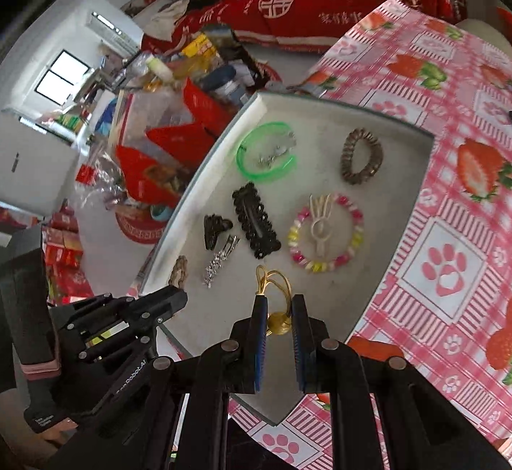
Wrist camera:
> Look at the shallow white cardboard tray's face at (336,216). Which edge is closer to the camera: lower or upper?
The lower edge.
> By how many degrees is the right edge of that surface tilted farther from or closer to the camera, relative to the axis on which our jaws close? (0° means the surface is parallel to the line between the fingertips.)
Closer to the camera by 22 deg.
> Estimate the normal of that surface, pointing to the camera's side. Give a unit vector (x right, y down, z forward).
(-0.45, -0.23, -0.86)
